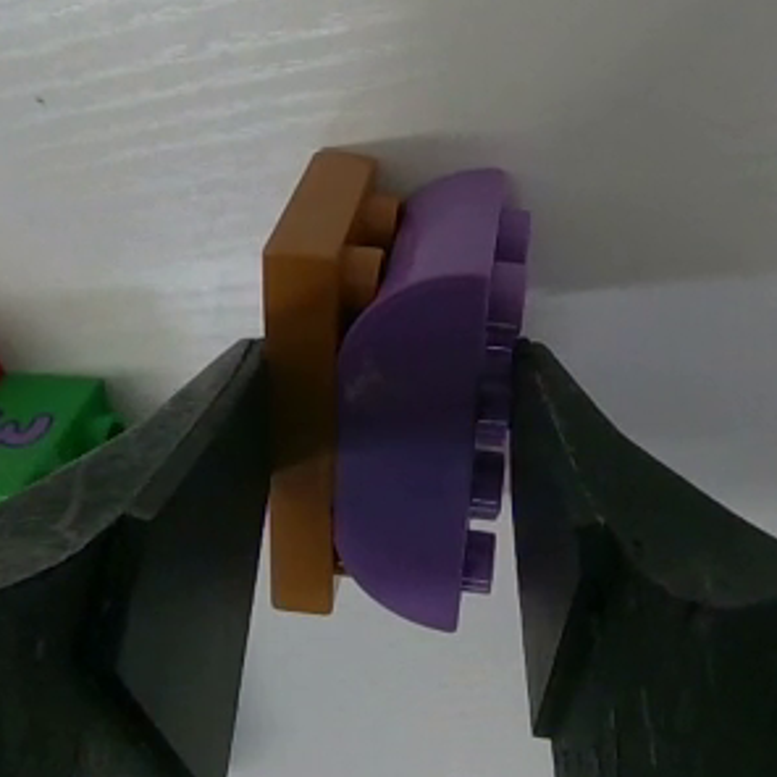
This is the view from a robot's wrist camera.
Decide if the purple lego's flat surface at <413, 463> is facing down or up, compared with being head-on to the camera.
Down.
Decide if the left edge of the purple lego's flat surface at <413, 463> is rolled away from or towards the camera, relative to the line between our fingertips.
Away.
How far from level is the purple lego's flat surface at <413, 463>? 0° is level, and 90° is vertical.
2°.
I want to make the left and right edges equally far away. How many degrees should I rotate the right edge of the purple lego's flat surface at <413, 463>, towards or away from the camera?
Turn it away from the camera by 12°.
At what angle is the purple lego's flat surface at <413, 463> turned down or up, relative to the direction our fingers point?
Up by 21°.
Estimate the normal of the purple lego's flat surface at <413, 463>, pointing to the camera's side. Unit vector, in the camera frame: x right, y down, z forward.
[-0.18, 0.60, -0.78]
